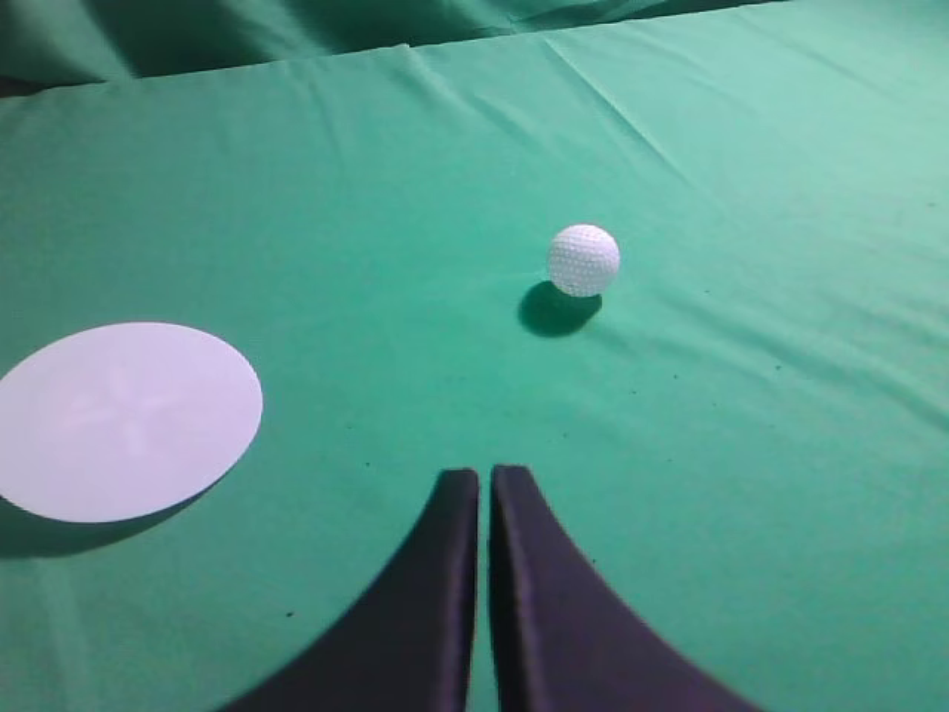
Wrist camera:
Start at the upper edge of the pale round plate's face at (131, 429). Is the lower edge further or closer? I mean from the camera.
closer
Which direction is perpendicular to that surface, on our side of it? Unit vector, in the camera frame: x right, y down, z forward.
[0.10, -0.71, -0.69]
